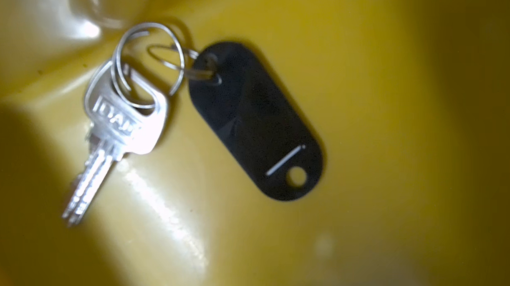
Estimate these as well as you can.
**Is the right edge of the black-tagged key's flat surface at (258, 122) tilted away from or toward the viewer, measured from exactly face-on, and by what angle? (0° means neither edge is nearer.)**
2 degrees toward

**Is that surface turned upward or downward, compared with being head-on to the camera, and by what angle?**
5 degrees down

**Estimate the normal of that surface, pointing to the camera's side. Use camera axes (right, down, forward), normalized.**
x=-0.05, y=0.15, z=-0.99

